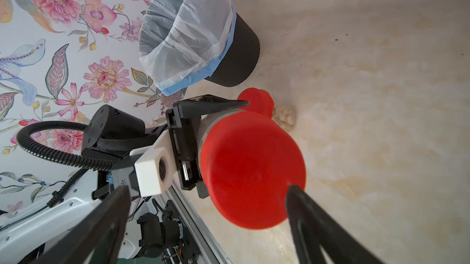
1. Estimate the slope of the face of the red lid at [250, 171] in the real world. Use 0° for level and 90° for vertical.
49°.
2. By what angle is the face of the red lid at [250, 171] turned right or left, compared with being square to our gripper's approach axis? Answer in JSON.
{"direction": "left", "degrees": 1}
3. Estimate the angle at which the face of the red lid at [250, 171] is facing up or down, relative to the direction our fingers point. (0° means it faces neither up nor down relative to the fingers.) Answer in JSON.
{"direction": "up", "degrees": 33}
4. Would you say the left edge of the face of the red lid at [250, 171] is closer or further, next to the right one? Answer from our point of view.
Closer.
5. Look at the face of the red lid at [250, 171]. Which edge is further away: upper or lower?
Lower.
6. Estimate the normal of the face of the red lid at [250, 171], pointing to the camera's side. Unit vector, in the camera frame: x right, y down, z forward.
[0.13, 0.07, -0.99]
